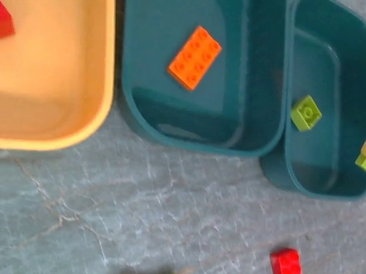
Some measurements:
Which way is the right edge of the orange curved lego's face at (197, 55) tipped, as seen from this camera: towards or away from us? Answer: Away.
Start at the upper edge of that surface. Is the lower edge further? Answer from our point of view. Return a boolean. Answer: False
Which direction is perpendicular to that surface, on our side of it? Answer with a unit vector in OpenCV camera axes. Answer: x=0.39, y=-0.14, z=-0.91
